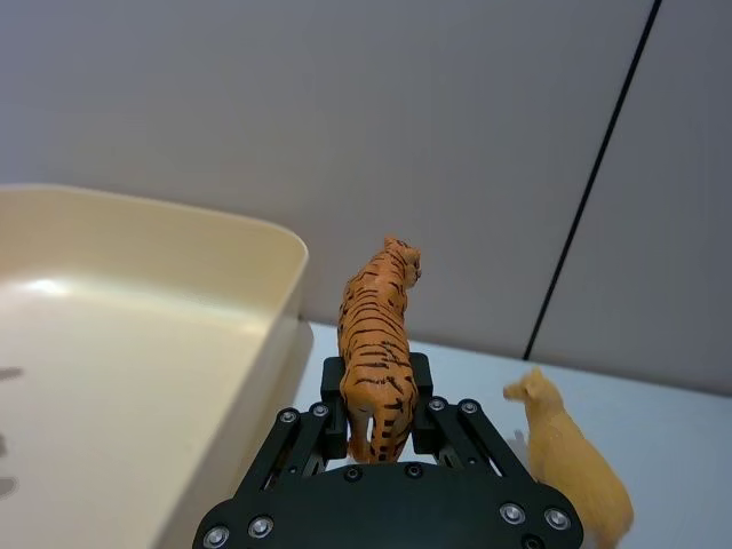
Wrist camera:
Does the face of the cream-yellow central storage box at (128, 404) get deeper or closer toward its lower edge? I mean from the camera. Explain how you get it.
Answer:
Normal (right, down, forward): [0.16, -0.83, -0.54]
Result: Closer
